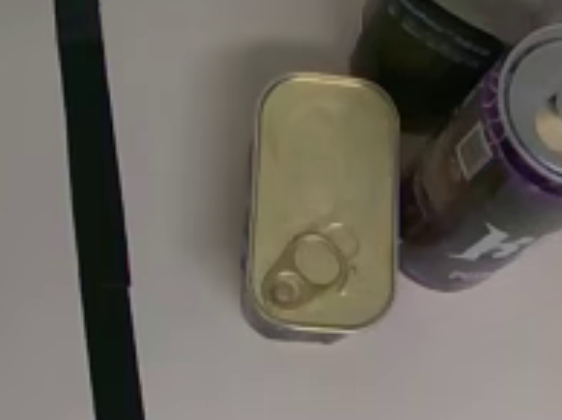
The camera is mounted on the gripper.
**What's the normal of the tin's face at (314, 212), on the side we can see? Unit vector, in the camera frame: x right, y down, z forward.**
(0.11, -0.23, -0.97)

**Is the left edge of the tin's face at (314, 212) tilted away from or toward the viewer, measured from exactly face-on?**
toward the viewer

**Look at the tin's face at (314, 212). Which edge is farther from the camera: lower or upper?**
the upper edge

